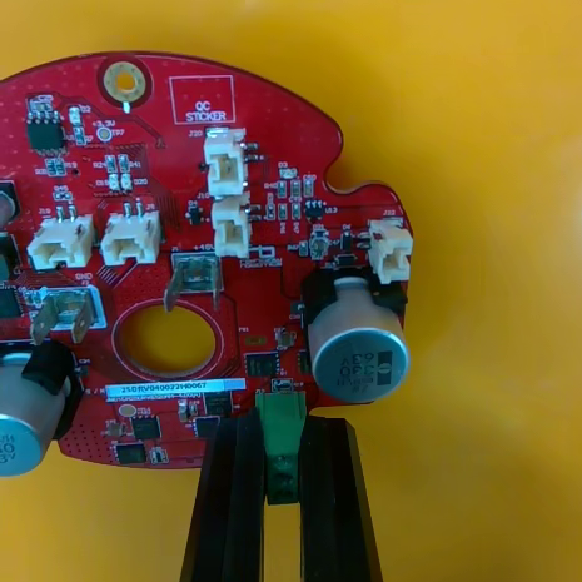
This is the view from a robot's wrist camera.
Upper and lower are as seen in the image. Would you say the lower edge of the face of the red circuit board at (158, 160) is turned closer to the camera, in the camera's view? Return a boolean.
False

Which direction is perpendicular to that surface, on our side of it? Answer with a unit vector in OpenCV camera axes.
(0.06, 0.56, -0.83)

